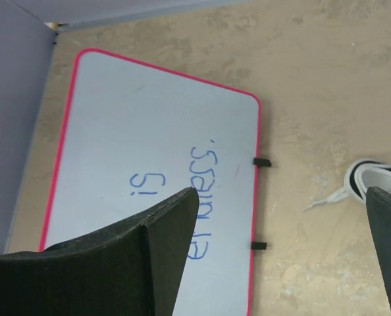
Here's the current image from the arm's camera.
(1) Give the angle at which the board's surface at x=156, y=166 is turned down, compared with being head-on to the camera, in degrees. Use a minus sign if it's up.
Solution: -7
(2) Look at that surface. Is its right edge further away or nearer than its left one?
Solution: Further away
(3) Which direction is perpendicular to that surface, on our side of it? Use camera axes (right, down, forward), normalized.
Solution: (0.30, -0.15, -0.94)
